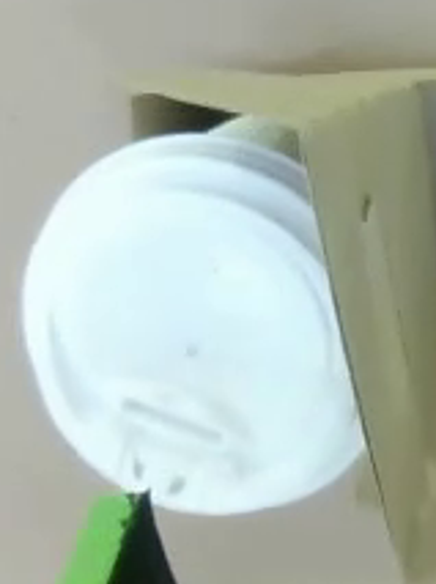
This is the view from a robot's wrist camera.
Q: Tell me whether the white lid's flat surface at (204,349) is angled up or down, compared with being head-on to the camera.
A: down
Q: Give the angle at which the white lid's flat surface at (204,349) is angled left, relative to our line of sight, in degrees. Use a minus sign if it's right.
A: 20
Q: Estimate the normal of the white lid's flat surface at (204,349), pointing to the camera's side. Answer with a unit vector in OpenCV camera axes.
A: [-0.30, 0.32, -0.90]
